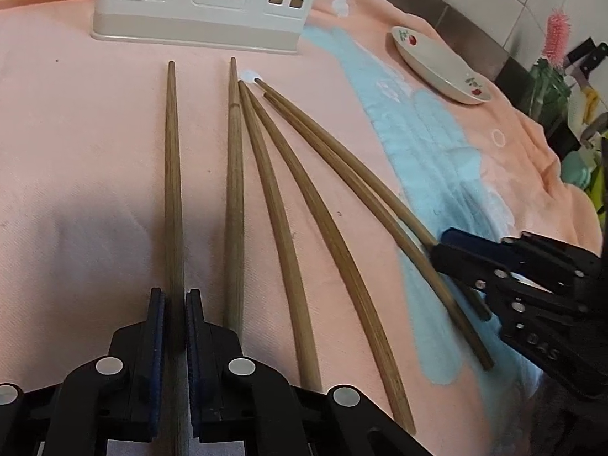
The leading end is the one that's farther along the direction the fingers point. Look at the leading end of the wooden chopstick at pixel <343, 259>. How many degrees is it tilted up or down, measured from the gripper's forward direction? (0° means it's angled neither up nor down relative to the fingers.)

41° up.

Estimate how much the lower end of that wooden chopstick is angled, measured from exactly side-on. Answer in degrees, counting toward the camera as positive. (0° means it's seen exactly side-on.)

20

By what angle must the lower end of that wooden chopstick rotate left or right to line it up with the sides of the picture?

Turn it 25° left.

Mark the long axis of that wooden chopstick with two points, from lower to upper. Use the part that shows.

<409, 436> and <248, 91>

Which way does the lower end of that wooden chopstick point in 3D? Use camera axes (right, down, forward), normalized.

x=0.41, y=0.83, z=-0.38

